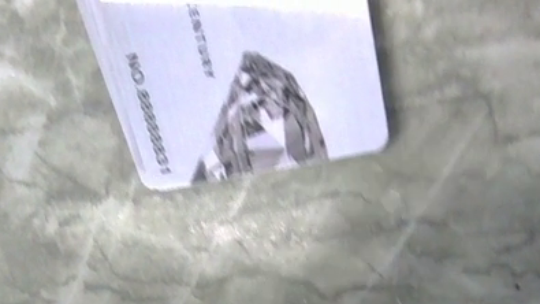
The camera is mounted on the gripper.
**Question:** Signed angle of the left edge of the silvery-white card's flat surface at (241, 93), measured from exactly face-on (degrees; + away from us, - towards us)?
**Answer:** 24

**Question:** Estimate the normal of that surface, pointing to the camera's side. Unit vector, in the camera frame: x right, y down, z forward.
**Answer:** x=-0.36, y=0.20, z=-0.91

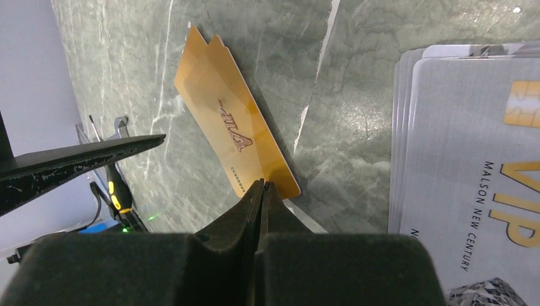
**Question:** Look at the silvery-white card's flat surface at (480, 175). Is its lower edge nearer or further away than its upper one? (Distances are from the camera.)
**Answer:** further away

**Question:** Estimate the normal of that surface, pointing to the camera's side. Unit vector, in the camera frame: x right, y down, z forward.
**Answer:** x=-0.73, y=0.28, z=-0.62

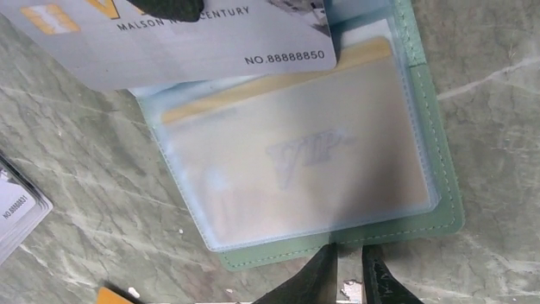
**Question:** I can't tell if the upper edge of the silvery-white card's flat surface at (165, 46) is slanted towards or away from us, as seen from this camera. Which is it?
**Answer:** towards

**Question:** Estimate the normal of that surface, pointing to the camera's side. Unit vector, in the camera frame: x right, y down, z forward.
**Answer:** x=-0.12, y=0.83, z=-0.54

